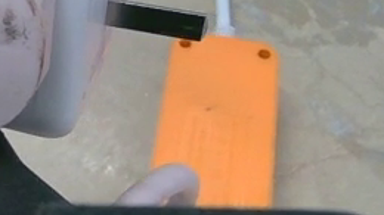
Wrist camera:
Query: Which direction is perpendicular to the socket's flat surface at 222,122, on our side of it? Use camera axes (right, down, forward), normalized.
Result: (0.06, -0.51, -0.86)
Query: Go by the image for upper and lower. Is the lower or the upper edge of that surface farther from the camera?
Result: Upper.
